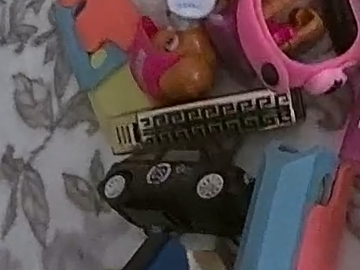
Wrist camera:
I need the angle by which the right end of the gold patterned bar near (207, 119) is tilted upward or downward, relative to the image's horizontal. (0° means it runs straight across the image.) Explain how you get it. Ends: right (304, 102); left (111, 135)
Result: 10 deg up
